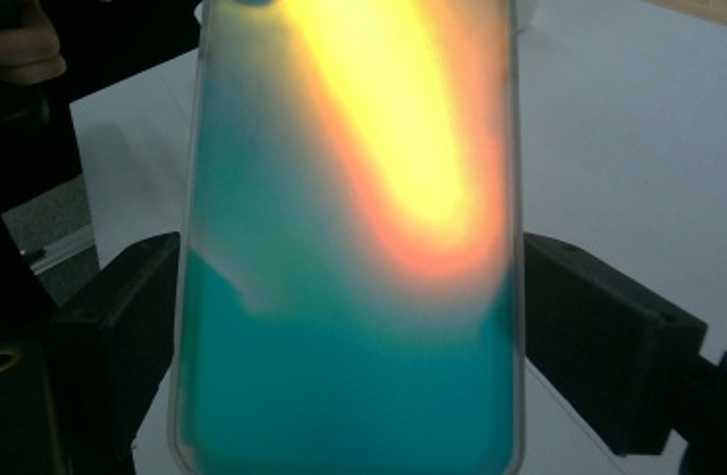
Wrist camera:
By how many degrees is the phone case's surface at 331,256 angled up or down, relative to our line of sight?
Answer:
Up by 3°
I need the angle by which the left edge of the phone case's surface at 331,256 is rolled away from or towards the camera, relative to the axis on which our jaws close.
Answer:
0°
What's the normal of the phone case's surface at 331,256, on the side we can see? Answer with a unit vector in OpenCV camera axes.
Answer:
[0.14, -0.10, -0.98]
